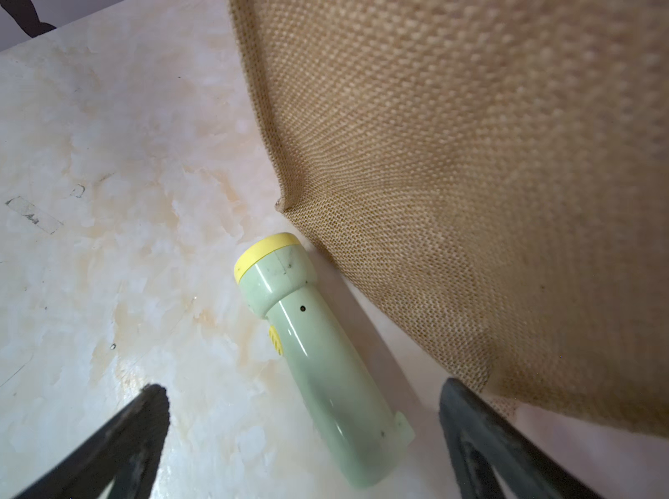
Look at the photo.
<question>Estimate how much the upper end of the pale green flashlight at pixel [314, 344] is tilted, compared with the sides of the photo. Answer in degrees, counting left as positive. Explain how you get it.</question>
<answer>Ends: upper [258, 241]; lower [386, 476]
Result: 28</answer>
